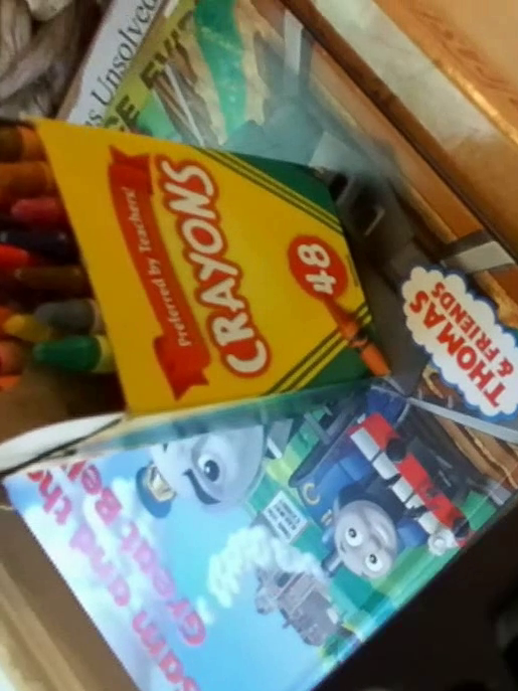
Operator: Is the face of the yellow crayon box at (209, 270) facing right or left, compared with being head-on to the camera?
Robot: Right.
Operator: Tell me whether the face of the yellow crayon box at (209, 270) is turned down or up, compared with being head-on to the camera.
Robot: Up.
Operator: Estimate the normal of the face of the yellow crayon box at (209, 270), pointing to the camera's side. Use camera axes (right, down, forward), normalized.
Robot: [0.60, -0.32, -0.74]
